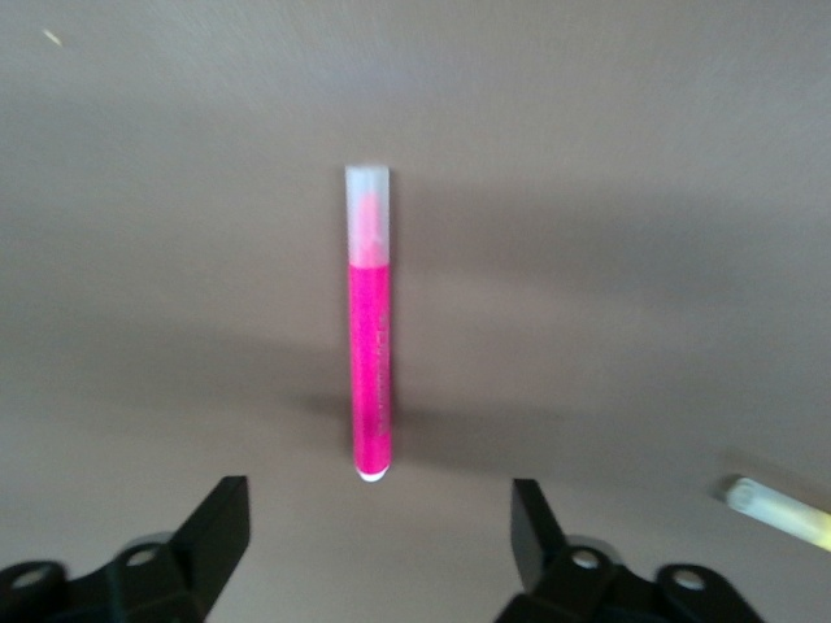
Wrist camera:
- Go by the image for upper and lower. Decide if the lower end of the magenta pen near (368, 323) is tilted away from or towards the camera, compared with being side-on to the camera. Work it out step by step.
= Ends: lower (372, 481); upper (364, 166)
Axis, upper to lower (right, down, forward): (-0.01, 0.94, 0.35)
Result: away
